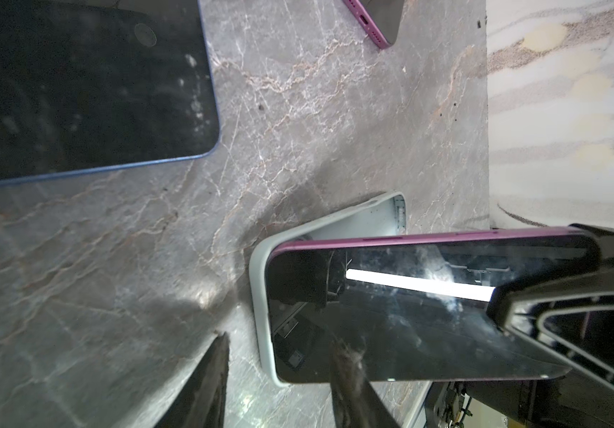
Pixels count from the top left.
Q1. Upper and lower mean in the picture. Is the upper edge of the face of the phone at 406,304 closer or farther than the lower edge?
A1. Closer.

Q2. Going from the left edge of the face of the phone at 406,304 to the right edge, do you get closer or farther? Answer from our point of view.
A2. Farther.

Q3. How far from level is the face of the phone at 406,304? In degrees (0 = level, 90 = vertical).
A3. 40°.

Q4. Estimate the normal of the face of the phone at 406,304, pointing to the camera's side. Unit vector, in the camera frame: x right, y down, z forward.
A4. x=0.09, y=0.20, z=-0.97

